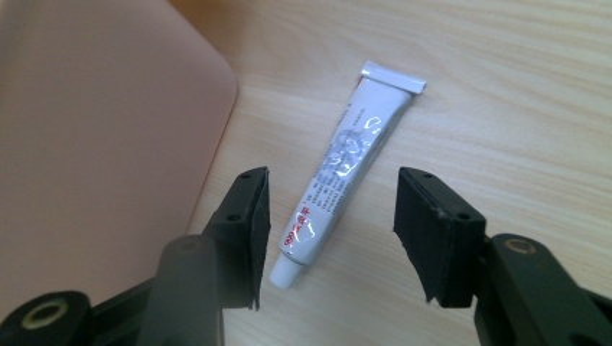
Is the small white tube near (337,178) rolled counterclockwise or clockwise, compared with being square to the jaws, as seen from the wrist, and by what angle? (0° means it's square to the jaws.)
clockwise by 31 degrees

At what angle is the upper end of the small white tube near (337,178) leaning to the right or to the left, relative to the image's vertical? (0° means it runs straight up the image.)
to the right by 30 degrees

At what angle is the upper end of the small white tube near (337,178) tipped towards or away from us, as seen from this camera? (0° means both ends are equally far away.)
away from us by 4 degrees

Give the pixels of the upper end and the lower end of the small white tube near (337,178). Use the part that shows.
(399,69) and (276,285)

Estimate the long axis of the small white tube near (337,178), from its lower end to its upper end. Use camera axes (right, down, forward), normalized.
[0.50, -0.87, 0.02]

